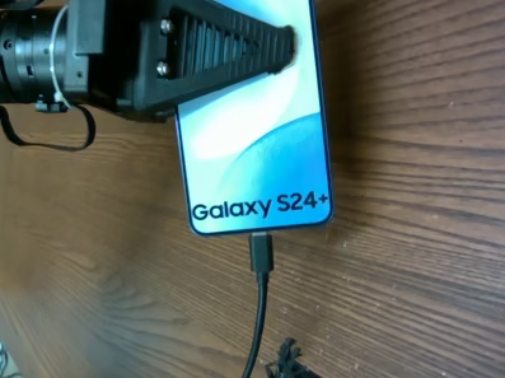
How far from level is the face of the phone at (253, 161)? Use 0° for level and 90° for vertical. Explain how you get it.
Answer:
Normal (right, down, forward): (-0.14, 0.05, -0.99)
Up: (-0.66, -0.14, -0.74)
Result: 35°
